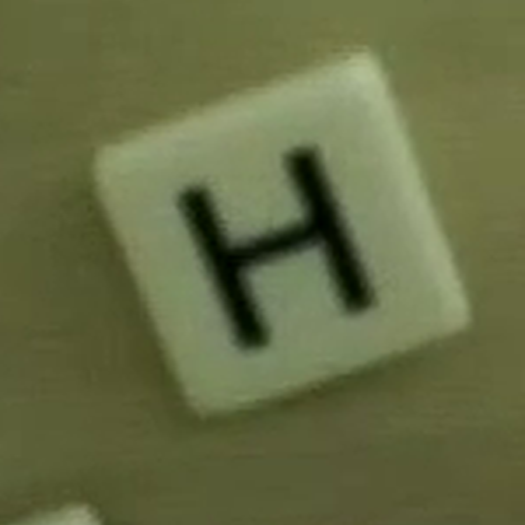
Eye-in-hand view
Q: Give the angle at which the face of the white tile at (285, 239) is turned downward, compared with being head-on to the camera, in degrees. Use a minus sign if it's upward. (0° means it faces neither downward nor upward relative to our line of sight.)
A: 18
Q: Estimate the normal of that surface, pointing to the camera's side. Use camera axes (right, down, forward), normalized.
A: (-0.04, 0.32, -0.95)
